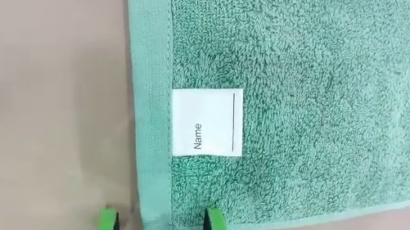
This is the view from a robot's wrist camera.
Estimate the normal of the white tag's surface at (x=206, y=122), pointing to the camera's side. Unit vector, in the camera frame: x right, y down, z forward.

[0.18, 0.27, -0.95]

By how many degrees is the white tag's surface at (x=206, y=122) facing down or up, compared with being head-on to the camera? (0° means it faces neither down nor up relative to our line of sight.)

17 deg down.

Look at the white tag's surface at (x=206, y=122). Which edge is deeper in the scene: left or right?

Right.

